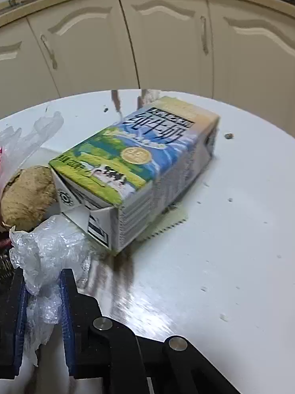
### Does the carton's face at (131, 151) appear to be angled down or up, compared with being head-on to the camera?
up

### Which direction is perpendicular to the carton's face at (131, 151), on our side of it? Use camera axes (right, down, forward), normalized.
x=0.10, y=-0.67, z=-0.74

